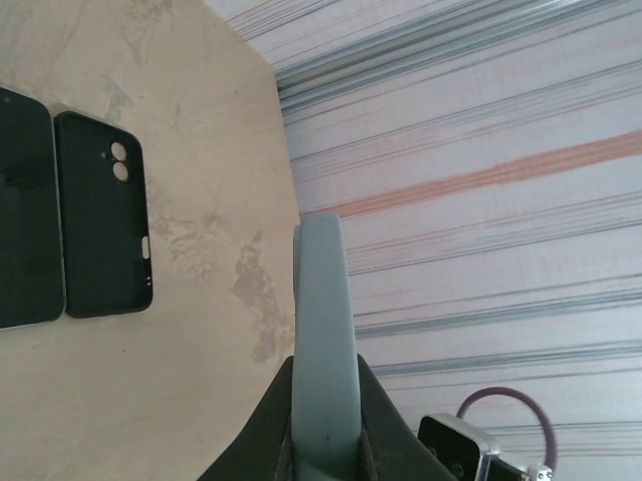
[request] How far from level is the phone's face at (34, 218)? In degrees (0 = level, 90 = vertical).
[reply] 1 degree
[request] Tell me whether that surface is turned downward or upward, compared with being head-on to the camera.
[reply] up
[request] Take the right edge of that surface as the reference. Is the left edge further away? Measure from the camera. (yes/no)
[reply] no
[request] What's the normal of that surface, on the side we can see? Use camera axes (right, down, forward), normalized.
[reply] [0.93, -0.18, -0.32]
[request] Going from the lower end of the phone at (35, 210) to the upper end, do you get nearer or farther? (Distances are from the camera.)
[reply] farther
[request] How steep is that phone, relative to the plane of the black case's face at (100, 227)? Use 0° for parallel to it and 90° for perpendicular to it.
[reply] 1 degree
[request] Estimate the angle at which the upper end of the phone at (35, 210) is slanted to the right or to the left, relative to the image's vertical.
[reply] left by 1 degree
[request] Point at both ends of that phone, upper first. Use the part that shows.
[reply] (33, 94) and (36, 323)
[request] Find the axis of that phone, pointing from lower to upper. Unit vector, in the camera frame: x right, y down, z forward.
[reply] [-0.13, -0.98, 0.16]
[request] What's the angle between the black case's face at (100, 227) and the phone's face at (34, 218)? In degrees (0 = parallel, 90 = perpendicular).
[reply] 1 degree
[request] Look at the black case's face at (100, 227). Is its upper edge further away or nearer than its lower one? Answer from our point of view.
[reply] further away
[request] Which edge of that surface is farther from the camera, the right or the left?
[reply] right
